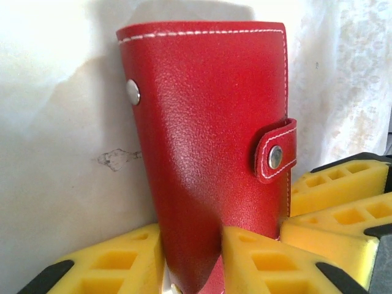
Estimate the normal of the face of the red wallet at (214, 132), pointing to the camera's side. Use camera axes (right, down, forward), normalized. x=0.64, y=0.16, z=-0.75
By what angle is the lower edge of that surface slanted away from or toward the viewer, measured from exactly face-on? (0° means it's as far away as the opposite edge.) Away by 9 deg.
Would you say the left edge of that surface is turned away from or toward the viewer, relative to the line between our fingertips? Toward.
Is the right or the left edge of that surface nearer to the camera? Left.
